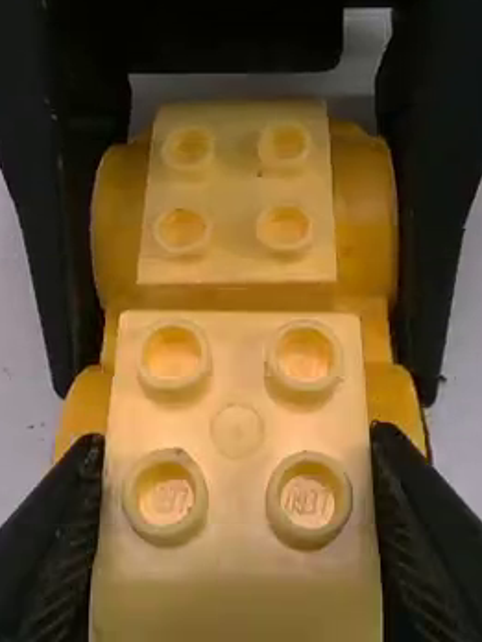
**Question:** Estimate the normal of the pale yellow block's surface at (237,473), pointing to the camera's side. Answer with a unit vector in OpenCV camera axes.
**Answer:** (-0.03, -0.40, -0.92)

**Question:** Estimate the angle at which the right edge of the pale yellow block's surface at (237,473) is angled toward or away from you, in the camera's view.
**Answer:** toward me by 2°

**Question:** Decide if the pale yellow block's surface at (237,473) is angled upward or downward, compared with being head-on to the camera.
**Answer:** upward

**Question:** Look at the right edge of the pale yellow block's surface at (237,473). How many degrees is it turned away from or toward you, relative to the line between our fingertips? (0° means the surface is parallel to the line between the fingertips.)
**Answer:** toward me by 2°

